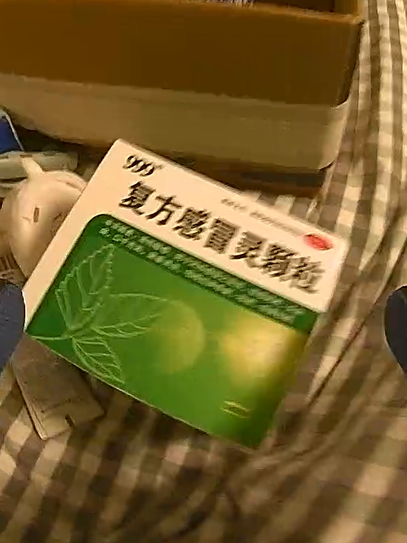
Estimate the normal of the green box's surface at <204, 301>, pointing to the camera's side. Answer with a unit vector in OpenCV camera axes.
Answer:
(0.07, -0.23, -0.97)
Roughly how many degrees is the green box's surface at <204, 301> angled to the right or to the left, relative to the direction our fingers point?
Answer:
Right by 5 degrees.
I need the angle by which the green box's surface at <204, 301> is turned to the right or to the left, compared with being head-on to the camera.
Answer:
Right by 4 degrees.
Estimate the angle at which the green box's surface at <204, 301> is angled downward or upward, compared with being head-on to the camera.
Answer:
Up by 9 degrees.
